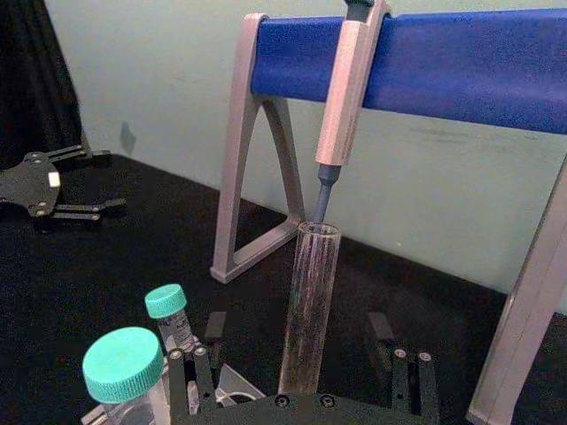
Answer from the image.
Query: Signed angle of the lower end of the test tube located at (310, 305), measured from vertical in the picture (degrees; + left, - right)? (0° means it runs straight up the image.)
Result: 8
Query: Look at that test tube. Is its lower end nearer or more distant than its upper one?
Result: More distant.
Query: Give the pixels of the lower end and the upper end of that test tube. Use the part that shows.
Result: (298, 396) and (321, 223)
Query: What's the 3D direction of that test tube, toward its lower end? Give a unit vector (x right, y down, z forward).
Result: x=-0.10, y=0.97, z=0.22
